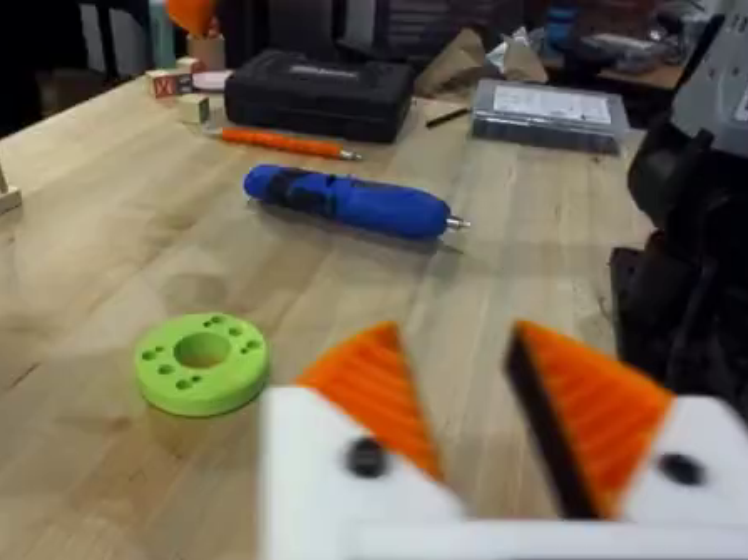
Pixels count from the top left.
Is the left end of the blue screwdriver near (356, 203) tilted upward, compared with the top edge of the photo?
Yes.

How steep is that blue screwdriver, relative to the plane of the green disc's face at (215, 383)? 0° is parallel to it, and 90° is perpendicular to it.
1°.

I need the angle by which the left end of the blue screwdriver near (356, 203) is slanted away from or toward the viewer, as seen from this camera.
Away by 19°.

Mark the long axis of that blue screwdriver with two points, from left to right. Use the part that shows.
(245, 178) and (468, 228)

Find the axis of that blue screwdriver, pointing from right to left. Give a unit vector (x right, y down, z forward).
(-0.93, -0.25, 0.26)

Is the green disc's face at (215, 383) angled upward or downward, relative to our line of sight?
Up.

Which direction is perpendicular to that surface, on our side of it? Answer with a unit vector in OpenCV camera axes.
(0.09, -0.82, -0.56)

